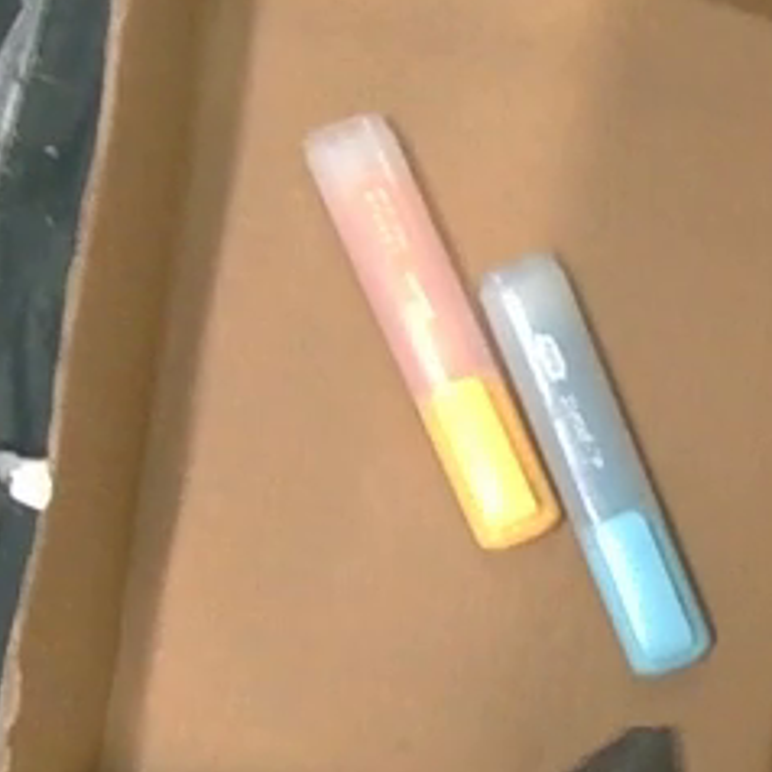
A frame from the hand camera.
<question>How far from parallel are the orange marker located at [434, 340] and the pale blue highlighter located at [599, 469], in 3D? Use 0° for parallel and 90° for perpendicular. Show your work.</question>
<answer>Ends: lower [525, 540]; upper [336, 123]
Axis, upper to lower (right, down, forward): (0.38, 0.91, -0.15)
Other ends: upper [519, 259]; lower [676, 670]
Other axis, lower to upper: (-0.32, -0.92, 0.24)
Result: 6°.</answer>
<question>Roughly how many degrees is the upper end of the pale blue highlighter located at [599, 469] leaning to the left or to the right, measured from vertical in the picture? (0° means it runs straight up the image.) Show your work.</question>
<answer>Ends: upper [519, 259]; lower [676, 670]
Result: 21° to the left.</answer>
